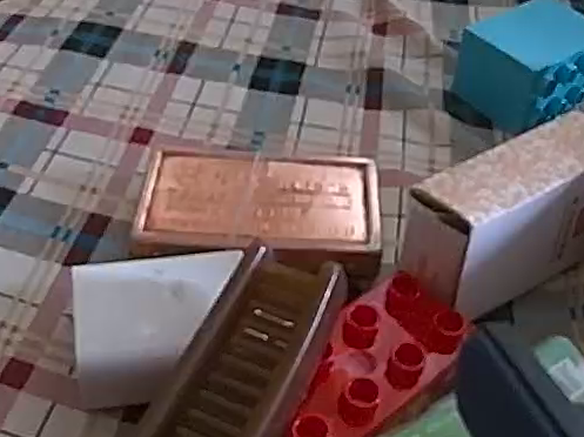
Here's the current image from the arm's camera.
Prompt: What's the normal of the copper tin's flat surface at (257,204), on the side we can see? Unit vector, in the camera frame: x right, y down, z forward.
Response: x=0.05, y=-0.70, z=-0.71

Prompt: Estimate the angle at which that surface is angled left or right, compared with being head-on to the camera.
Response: 2 degrees right.

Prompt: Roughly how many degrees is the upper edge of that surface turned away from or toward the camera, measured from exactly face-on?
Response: 45 degrees away.

